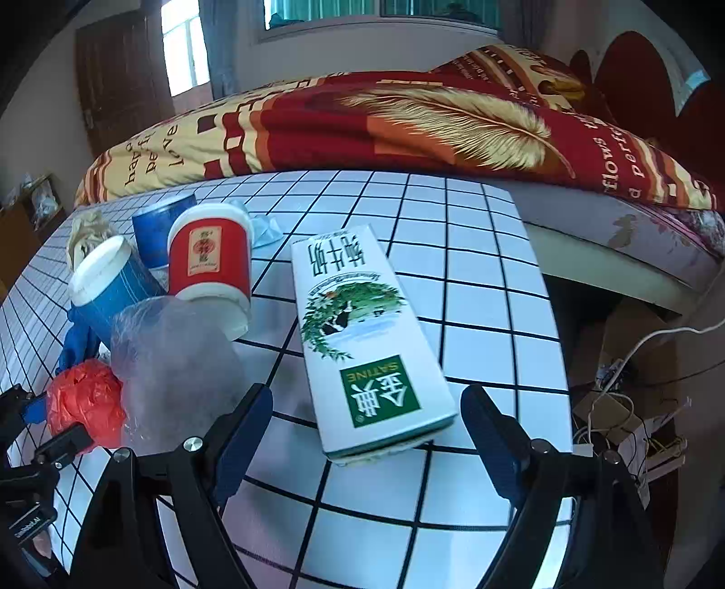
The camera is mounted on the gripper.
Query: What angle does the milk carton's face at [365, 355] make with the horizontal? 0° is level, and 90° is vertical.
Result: 4 degrees.
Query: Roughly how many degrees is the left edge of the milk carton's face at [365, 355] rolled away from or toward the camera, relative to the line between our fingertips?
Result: 6 degrees away.
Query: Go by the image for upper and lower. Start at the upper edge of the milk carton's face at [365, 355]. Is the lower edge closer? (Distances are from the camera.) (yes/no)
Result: Yes.
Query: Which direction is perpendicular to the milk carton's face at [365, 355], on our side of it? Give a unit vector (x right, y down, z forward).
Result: x=-0.11, y=-0.64, z=-0.76
